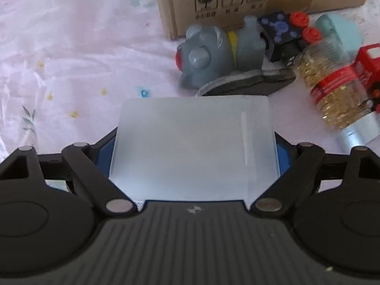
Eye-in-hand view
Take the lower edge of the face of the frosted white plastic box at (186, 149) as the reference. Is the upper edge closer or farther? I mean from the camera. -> farther
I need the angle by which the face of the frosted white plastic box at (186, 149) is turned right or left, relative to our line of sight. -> left by 3°
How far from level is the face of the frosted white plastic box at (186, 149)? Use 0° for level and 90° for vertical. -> 1°
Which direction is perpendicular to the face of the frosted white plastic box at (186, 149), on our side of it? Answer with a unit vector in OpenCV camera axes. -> [-0.04, -0.28, -0.96]
